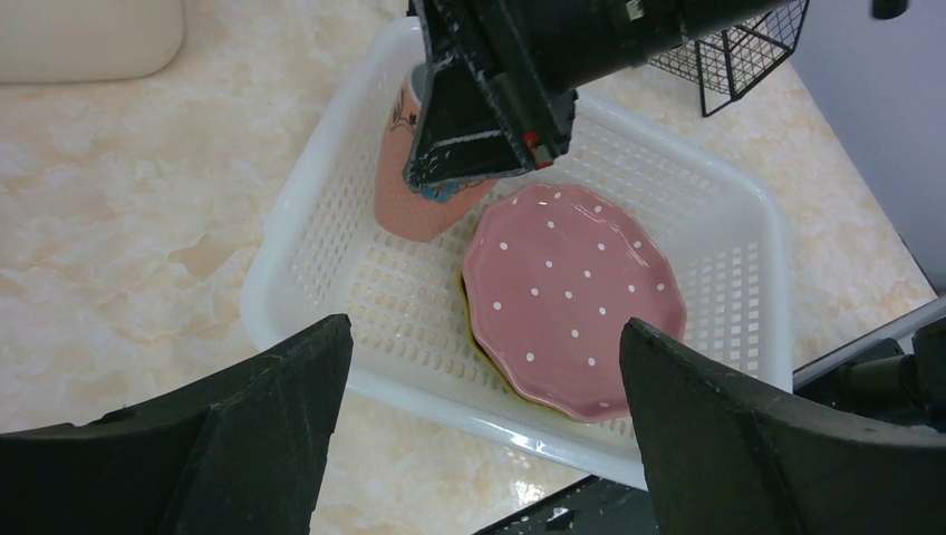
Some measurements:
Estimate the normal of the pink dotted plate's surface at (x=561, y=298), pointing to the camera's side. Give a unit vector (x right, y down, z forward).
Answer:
(0.33, -0.39, -0.86)
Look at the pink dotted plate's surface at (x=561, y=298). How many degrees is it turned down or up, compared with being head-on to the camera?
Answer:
22 deg up.
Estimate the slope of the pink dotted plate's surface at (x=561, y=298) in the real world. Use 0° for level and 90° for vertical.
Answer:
3 deg.
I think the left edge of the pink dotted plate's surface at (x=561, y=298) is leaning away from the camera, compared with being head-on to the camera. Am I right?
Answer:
No.
